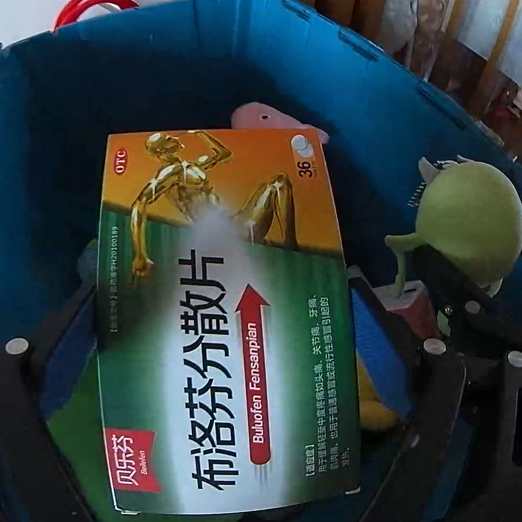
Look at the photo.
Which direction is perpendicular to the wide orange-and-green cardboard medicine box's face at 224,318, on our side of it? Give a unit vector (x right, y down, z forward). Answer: x=0.14, y=-0.21, z=-0.97
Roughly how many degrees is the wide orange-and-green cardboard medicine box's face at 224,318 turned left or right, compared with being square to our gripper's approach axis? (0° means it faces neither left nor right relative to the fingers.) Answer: 1 degree right
